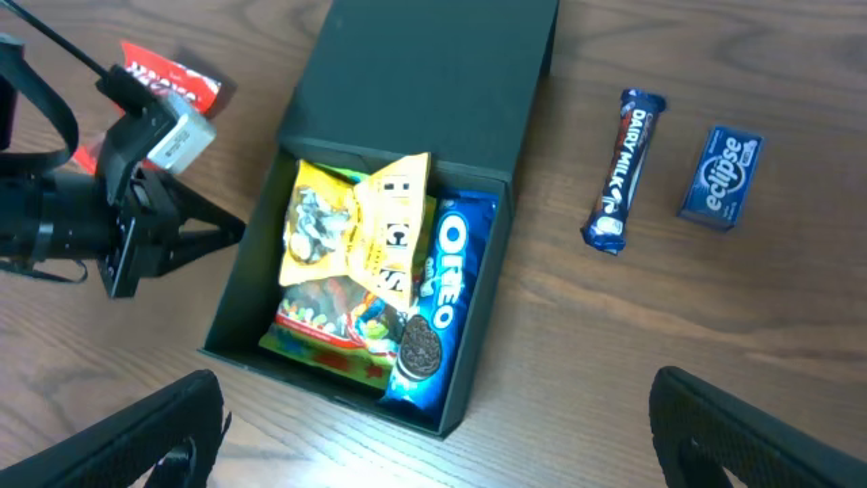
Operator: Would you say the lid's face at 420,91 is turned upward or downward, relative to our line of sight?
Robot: upward
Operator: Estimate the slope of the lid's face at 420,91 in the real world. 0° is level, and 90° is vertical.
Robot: 1 degree
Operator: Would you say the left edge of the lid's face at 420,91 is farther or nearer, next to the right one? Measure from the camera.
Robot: farther
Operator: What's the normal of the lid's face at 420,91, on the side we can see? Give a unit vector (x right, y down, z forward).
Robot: x=-0.20, y=-0.28, z=-0.94
